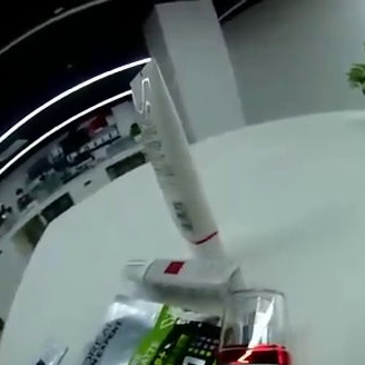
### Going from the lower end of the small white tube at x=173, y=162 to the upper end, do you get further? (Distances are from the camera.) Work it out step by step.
Ends: upper x=141, y=64; lower x=210, y=261
Axis, lower to upper (right, down, forward): x=-0.33, y=-0.90, z=-0.26
Result: no

